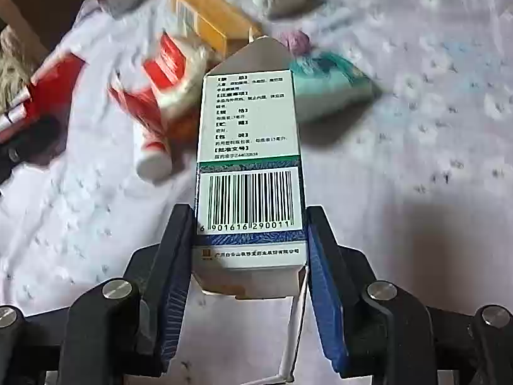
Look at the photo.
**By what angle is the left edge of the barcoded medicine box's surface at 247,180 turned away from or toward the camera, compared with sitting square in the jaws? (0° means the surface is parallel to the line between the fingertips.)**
Away by 7 degrees

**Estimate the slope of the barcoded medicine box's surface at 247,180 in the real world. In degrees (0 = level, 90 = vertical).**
21 degrees

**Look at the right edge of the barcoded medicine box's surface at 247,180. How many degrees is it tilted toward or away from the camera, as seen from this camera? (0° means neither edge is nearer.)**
Toward by 7 degrees

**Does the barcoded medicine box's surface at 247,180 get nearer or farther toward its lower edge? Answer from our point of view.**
Nearer

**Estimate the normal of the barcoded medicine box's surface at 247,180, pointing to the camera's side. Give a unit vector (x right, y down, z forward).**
[-0.10, -0.38, -0.92]

